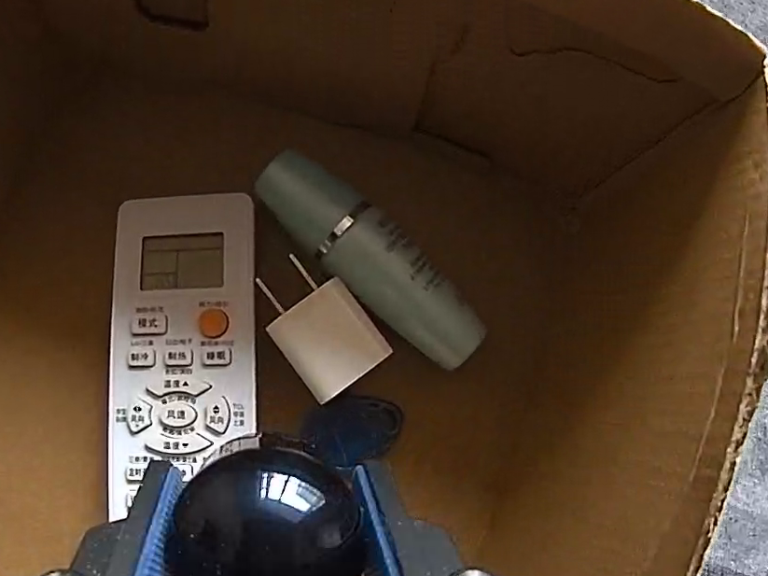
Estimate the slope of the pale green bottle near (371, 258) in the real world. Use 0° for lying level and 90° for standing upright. 1°
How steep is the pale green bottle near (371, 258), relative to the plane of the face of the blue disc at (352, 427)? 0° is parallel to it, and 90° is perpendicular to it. 0°
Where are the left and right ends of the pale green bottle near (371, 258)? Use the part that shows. (266, 166) and (473, 353)
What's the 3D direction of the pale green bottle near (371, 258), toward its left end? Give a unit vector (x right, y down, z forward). x=-0.74, y=-0.67, z=-0.02
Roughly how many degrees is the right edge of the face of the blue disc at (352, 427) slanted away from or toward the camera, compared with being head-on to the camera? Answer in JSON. {"direction": "away", "degrees": 6}
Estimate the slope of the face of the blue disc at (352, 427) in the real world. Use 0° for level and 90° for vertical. 1°
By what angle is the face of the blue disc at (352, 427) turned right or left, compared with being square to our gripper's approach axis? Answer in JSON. {"direction": "left", "degrees": 3}
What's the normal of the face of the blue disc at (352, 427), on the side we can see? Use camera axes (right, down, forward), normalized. x=0.15, y=-0.14, z=-0.98
